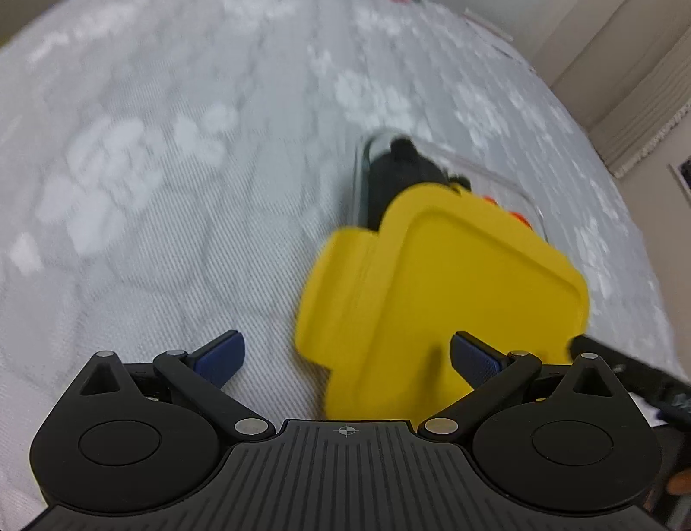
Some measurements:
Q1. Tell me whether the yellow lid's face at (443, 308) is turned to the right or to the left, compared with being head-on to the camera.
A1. right

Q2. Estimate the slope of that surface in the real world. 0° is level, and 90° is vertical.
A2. 26 degrees

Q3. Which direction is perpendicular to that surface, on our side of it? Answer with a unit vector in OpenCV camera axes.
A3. [0.24, -0.03, -0.97]

